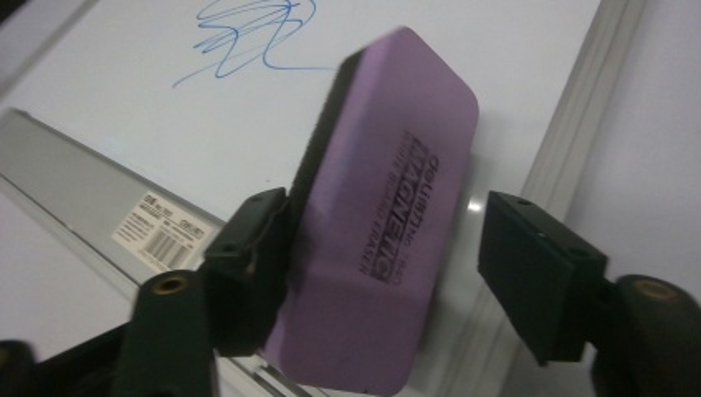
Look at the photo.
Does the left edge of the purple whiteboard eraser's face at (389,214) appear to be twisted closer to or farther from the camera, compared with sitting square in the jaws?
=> closer
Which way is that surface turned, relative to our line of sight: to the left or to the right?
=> right
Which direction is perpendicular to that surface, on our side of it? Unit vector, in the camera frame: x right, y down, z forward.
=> (0.57, -0.01, -0.82)
